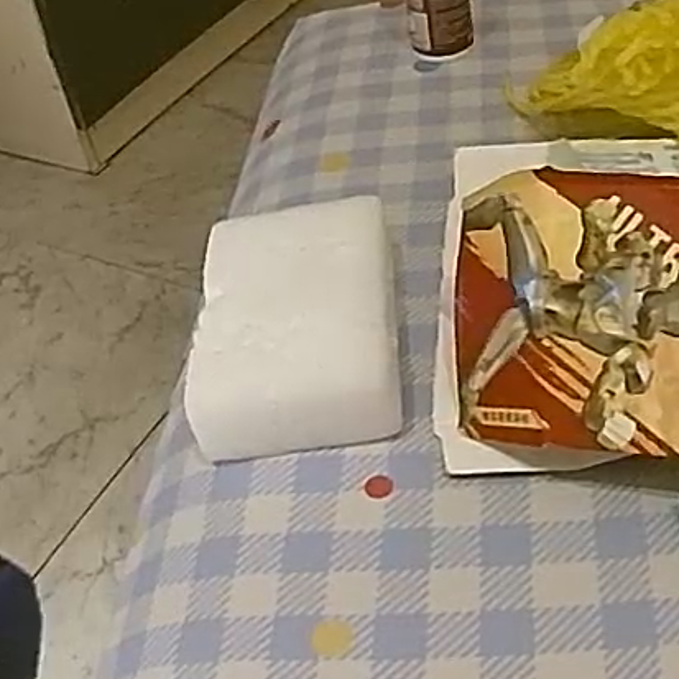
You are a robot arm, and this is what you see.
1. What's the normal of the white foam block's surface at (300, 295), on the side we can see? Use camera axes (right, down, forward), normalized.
x=-0.21, y=-0.70, z=-0.68
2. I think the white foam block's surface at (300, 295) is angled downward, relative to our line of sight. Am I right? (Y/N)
N
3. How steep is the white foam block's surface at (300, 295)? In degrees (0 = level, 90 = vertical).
2°
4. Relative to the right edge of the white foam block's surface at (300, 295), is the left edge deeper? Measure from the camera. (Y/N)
Y
